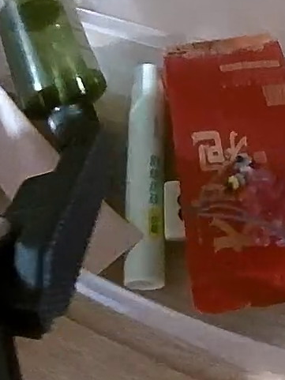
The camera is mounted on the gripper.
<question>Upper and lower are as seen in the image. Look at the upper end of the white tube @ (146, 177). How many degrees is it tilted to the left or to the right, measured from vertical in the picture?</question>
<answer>0 degrees</answer>
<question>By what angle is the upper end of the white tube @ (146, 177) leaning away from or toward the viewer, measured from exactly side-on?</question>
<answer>30 degrees away from the viewer</answer>
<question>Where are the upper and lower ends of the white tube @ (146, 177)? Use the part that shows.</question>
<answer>(147, 63) and (148, 291)</answer>
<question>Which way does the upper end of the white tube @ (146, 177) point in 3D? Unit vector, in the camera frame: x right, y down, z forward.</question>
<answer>x=0.01, y=-0.89, z=0.45</answer>
